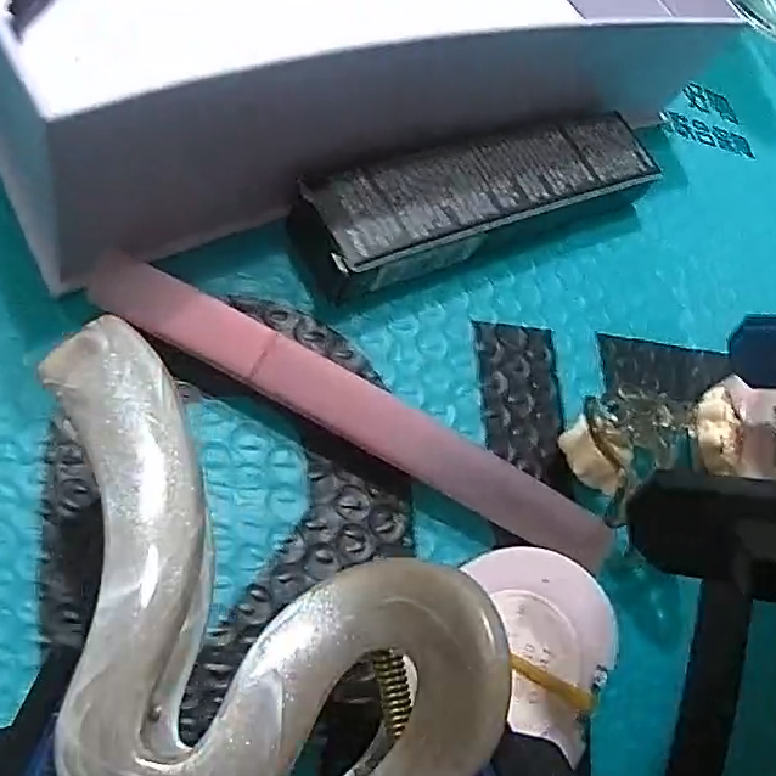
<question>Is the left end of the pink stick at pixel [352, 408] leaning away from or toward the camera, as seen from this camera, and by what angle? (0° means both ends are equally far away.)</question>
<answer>Toward the camera by 6 degrees</answer>
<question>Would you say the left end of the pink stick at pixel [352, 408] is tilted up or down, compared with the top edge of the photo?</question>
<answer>Up</answer>
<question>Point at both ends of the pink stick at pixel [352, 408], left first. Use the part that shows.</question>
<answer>[91, 271] and [607, 555]</answer>
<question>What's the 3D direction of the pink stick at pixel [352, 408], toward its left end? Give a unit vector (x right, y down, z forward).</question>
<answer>[-0.87, -0.48, -0.11]</answer>
